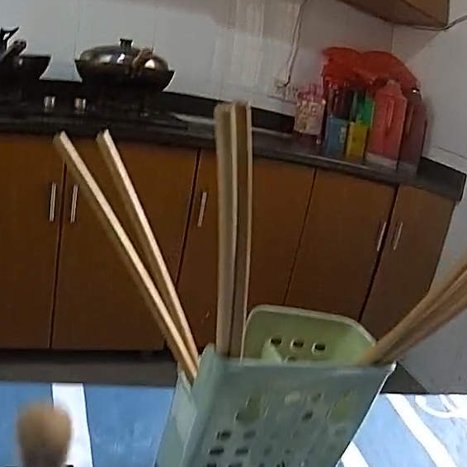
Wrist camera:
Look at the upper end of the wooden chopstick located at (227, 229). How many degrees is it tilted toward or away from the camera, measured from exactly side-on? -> 34° toward
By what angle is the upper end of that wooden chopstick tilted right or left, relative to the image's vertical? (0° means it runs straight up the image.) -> 0°
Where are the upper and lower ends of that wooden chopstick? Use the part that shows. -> (224, 102) and (222, 356)
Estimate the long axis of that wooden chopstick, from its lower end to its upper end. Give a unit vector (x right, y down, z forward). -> [0.03, -0.84, -0.54]
